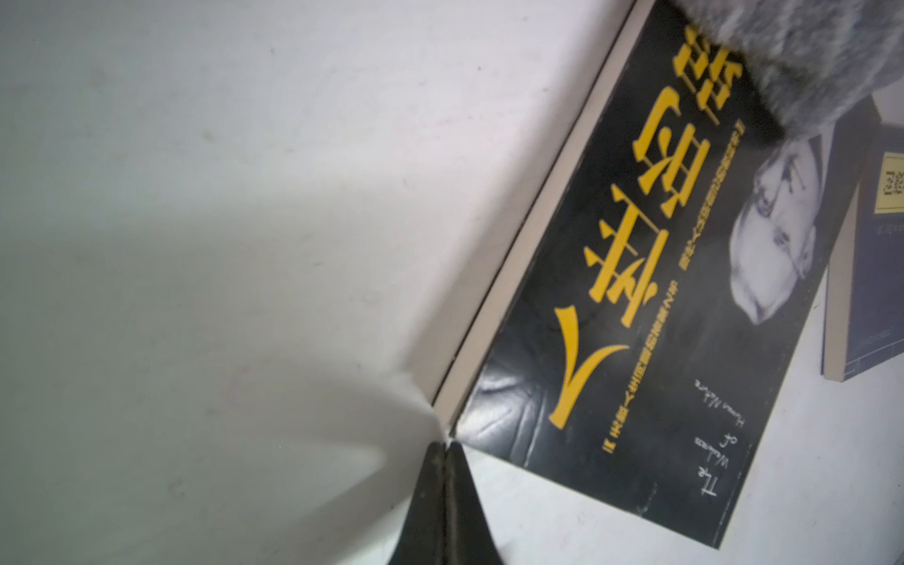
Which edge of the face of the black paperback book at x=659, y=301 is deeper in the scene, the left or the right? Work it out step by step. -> Normal (right, down, forward): x=0.39, y=0.07, z=-0.92
Result: Right.
